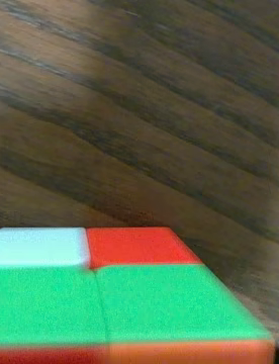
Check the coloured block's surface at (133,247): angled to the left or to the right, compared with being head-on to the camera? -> to the right
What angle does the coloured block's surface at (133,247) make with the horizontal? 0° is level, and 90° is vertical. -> 87 degrees
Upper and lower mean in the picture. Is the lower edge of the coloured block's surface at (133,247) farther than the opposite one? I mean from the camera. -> no
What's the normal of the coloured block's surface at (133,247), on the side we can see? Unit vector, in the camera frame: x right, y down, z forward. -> x=0.07, y=-0.97, z=-0.22
